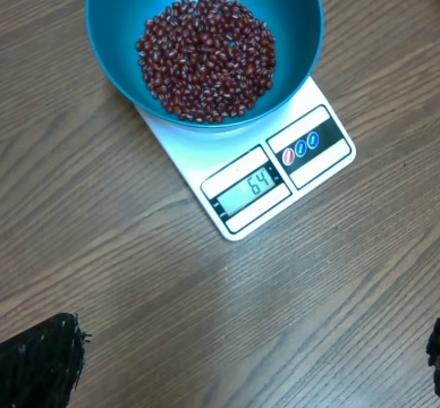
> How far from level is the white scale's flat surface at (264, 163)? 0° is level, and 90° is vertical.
6°
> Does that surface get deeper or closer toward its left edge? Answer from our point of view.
Closer
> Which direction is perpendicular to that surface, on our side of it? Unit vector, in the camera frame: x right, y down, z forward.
x=0.08, y=-0.02, z=-1.00
